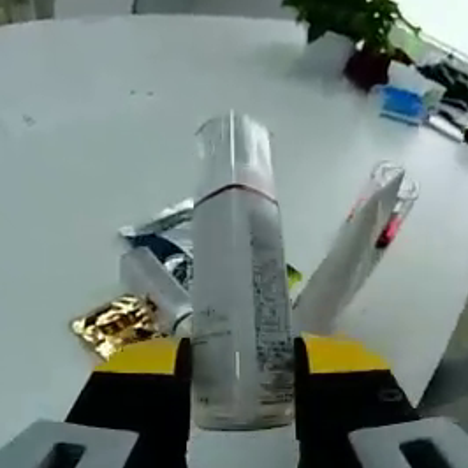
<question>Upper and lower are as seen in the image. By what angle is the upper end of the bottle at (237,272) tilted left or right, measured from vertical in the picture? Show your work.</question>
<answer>Ends: upper (234,113); lower (240,429)
Result: left by 1°</answer>
